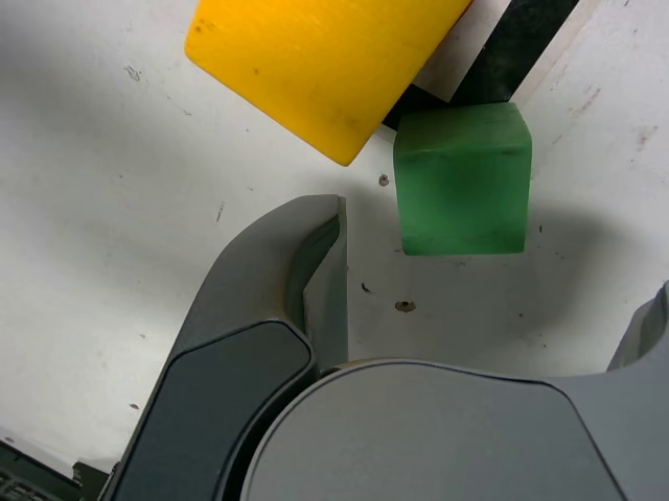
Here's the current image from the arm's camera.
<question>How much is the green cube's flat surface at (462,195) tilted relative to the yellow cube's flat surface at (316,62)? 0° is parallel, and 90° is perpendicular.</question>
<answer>2°.</answer>
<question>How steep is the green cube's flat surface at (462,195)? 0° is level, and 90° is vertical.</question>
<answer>2°.</answer>
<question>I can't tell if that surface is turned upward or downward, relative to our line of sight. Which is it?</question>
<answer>Downward.</answer>
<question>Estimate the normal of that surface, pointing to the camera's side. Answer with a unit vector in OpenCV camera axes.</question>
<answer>(-0.24, 0.56, -0.79)</answer>
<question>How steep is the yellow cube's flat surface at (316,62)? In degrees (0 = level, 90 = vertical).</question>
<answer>1°.</answer>
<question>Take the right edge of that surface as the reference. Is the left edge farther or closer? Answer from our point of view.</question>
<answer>Farther.</answer>
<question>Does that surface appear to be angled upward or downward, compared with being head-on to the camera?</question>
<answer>Downward.</answer>
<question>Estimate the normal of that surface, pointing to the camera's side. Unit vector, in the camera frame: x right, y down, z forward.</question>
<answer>(-0.21, 0.57, -0.80)</answer>
